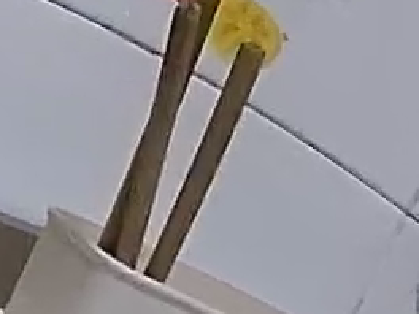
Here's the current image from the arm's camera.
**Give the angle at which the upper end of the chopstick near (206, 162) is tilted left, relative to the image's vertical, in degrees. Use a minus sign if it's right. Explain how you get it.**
Ends: upper (255, 45); lower (152, 279)
Result: -24

